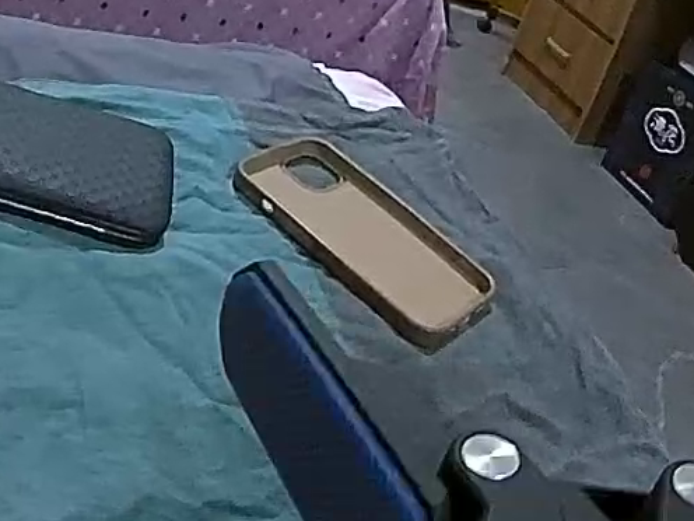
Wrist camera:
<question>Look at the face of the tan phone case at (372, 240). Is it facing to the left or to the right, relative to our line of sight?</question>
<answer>to the right</answer>
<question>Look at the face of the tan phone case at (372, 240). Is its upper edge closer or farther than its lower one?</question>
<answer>farther</answer>
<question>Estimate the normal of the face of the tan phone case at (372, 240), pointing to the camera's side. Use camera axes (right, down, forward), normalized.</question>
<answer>x=0.37, y=-0.75, z=-0.55</answer>
